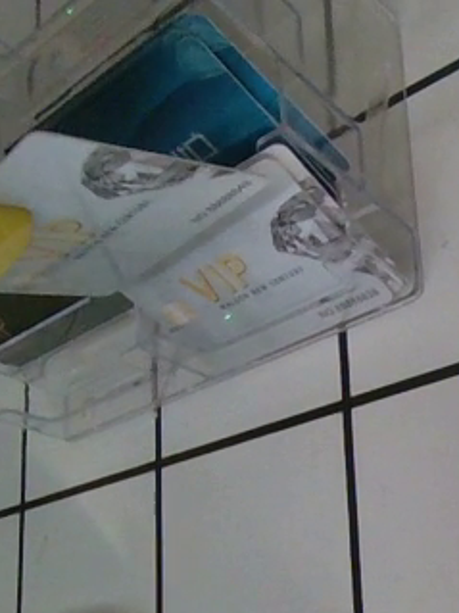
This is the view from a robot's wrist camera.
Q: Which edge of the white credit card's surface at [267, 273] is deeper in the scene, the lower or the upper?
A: Lower
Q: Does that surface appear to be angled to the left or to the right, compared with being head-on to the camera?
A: Left
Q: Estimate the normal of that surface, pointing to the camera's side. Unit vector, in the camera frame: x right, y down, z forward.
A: (-0.35, 0.68, -0.64)
